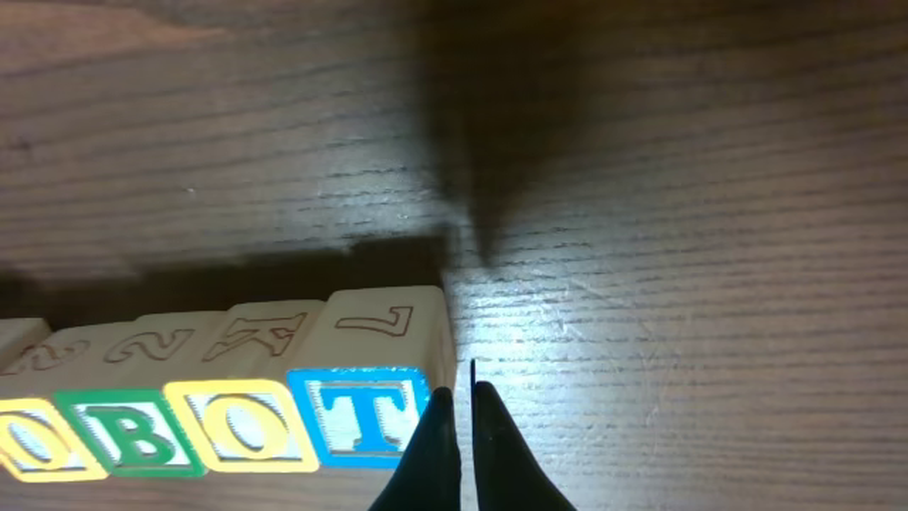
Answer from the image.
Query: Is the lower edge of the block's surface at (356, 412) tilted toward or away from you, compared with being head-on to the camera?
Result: away from me
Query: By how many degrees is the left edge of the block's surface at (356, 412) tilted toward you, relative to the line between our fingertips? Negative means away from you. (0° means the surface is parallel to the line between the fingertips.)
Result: -4
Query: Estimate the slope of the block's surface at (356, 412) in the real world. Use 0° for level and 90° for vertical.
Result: 3 degrees
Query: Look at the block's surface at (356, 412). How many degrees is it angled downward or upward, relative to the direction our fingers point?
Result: 2 degrees downward
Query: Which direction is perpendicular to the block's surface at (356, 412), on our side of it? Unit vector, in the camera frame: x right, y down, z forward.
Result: [-0.06, 0.45, -0.89]
